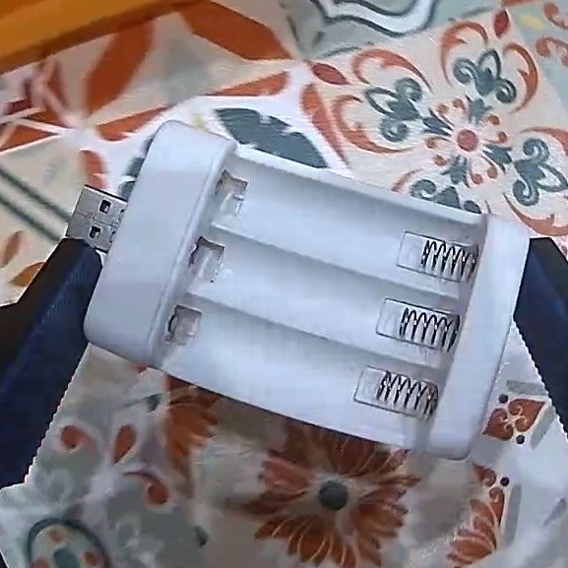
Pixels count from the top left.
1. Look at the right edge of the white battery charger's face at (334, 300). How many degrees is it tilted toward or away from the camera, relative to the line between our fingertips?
toward by 3°
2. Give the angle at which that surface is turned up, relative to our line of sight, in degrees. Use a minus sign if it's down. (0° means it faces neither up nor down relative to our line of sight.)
5
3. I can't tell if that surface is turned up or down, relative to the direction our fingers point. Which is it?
up
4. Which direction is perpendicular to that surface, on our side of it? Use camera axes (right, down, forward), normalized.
x=-0.07, y=-0.11, z=-0.99
